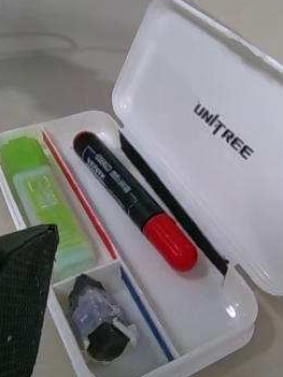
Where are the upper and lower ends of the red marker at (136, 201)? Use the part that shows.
(78, 135) and (192, 267)
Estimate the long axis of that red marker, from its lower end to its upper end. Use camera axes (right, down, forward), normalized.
(-0.52, -0.58, 0.62)
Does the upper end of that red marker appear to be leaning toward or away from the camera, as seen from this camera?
away from the camera
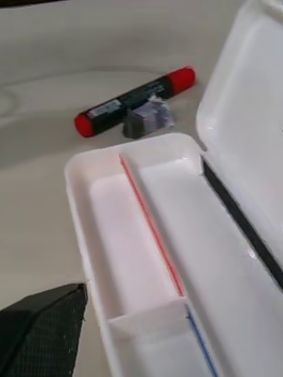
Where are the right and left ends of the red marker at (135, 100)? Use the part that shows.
(194, 71) and (76, 129)
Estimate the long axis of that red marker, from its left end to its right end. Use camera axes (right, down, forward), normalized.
(0.74, -0.48, 0.47)
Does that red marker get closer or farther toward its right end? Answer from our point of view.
farther
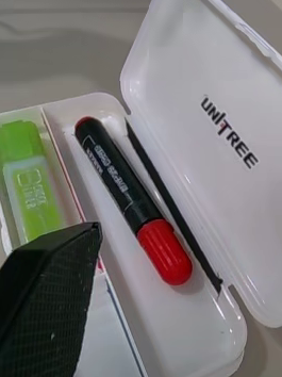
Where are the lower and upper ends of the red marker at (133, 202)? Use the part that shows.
(184, 283) and (82, 119)
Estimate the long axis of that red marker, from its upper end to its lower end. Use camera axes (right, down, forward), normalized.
(0.44, 0.68, -0.59)
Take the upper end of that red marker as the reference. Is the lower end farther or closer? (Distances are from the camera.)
closer
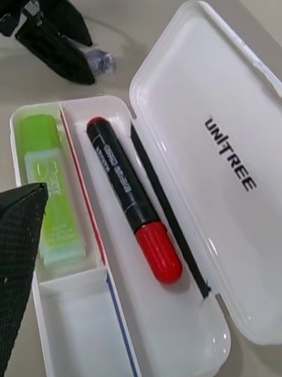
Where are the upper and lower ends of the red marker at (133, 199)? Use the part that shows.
(94, 118) and (173, 283)
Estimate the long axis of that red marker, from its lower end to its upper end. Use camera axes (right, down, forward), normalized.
(-0.39, -0.77, 0.50)
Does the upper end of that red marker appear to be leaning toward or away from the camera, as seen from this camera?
away from the camera
